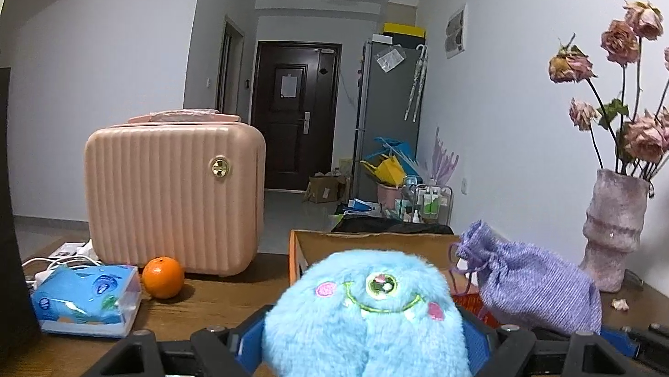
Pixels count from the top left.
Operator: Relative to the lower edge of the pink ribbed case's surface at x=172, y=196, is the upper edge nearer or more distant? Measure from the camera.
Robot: Nearer.
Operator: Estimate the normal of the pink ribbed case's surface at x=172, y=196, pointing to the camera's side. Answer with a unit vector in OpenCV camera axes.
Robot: [0.06, 0.18, -0.98]
